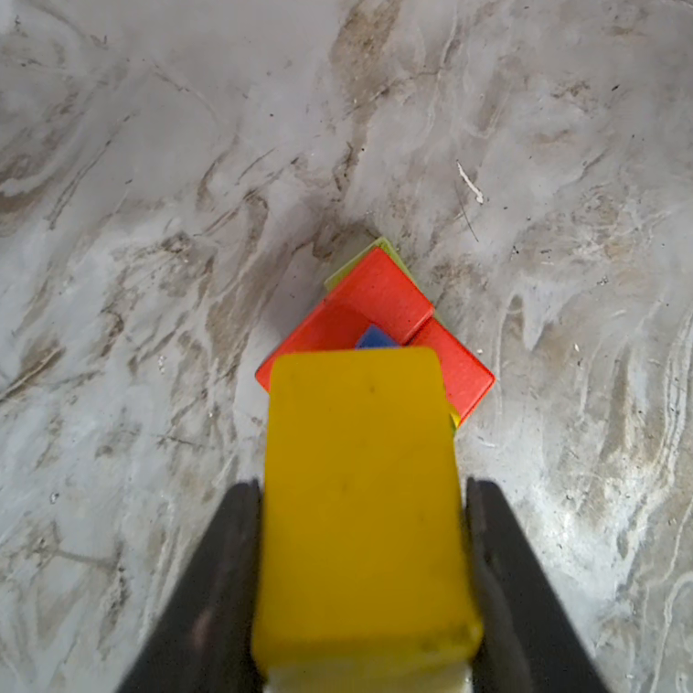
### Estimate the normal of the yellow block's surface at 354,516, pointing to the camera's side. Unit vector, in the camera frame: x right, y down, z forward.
x=-0.05, y=-0.58, z=-0.81

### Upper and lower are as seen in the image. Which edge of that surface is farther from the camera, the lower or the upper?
upper

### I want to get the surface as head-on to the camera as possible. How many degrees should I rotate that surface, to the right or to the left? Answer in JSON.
{"turn": "right", "degrees": 2}

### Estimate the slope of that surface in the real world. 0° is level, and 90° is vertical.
45 degrees

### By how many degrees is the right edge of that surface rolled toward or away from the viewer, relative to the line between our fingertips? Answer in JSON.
{"direction": "toward", "degrees": 1}

